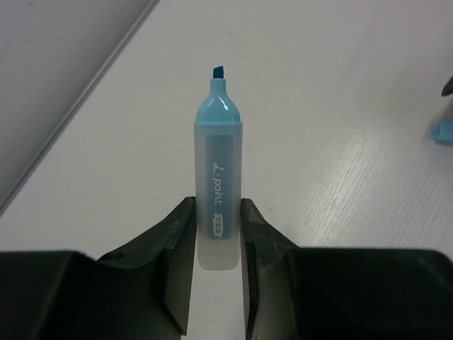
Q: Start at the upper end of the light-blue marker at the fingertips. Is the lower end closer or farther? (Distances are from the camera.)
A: Farther
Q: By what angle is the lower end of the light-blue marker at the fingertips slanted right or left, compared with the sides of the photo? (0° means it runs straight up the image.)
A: 0°
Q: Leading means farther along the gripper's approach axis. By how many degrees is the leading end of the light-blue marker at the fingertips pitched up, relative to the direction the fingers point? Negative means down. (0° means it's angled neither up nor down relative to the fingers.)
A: 54
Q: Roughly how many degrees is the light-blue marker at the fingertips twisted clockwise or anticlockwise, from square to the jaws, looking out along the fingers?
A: 2° clockwise
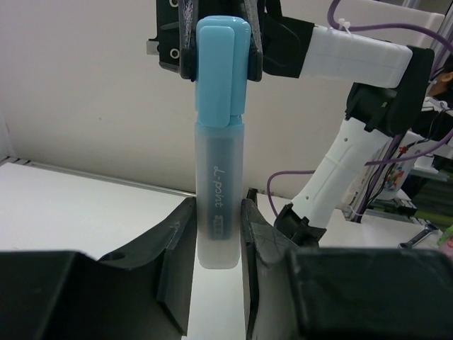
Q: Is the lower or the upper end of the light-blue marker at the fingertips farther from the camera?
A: Lower
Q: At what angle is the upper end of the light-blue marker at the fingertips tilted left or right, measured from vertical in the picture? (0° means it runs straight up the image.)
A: 1° right
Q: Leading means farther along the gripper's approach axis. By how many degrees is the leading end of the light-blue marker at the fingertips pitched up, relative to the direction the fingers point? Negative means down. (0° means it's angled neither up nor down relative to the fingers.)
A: 63
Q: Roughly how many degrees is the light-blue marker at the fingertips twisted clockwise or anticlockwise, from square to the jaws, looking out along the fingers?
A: 2° clockwise
